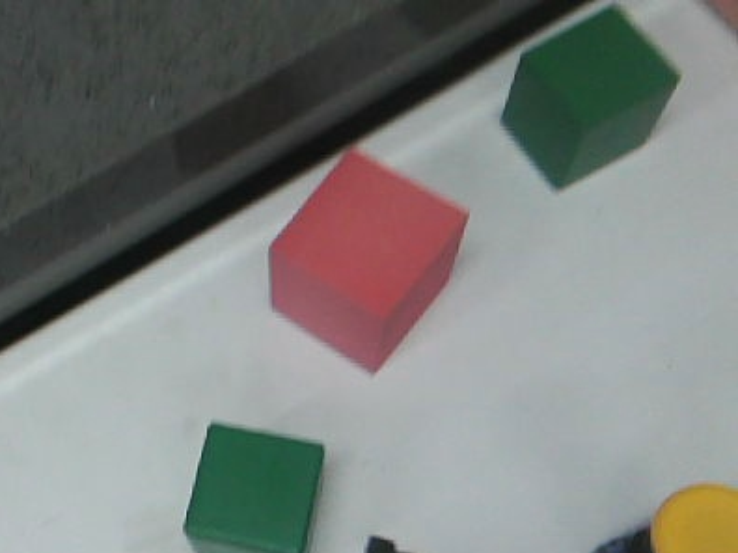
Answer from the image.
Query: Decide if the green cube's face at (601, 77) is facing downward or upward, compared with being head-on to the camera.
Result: upward
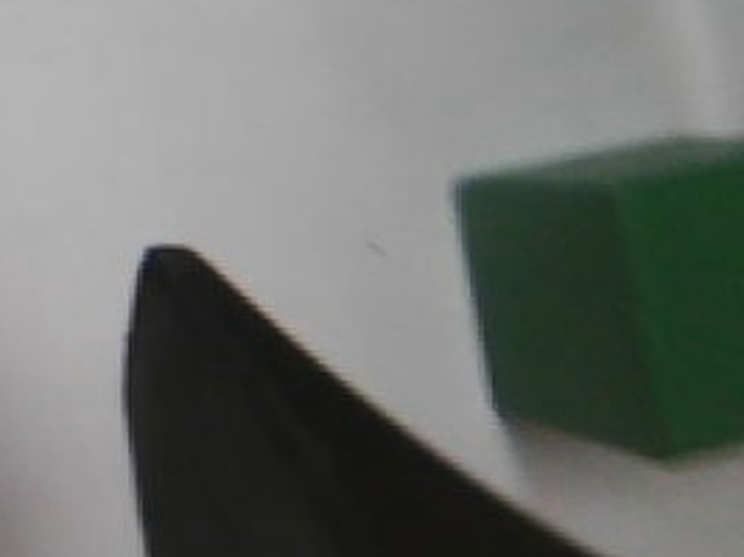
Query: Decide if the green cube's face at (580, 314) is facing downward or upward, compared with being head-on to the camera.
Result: downward
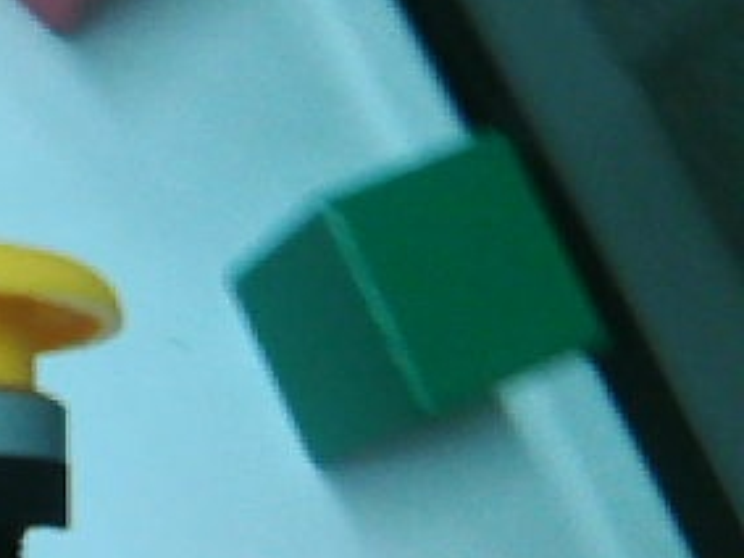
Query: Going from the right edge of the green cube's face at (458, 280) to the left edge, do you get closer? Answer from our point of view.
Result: yes
